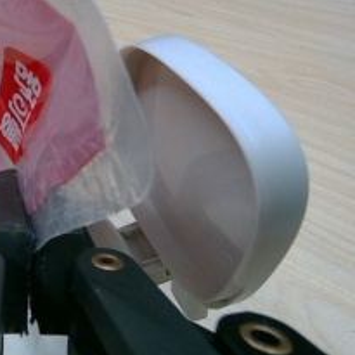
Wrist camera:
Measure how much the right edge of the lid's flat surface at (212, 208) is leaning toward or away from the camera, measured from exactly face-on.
65 deg toward
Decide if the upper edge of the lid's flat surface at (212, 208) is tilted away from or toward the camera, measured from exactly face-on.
toward
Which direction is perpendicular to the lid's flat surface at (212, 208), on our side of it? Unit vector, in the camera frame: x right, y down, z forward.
x=-0.91, y=0.22, z=-0.36
